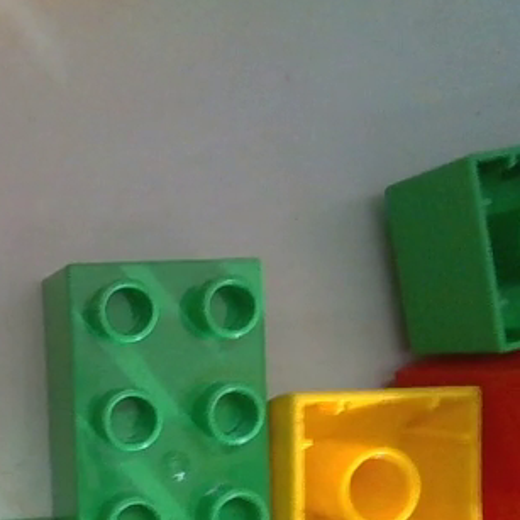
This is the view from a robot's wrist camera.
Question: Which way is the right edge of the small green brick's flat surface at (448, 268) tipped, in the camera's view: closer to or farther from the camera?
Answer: Closer to the camera

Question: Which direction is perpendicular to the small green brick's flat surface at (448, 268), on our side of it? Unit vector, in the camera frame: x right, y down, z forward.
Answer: [-0.85, 0.07, -0.52]

